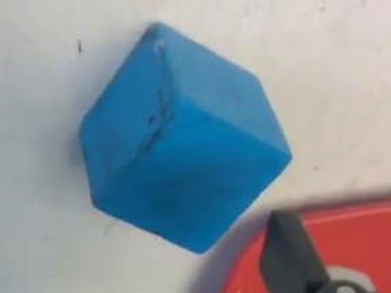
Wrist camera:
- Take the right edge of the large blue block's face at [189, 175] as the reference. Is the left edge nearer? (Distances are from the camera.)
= yes
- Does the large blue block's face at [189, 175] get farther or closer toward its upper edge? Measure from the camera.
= closer
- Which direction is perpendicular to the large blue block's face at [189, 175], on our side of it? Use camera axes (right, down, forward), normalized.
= [0.19, 0.58, -0.79]
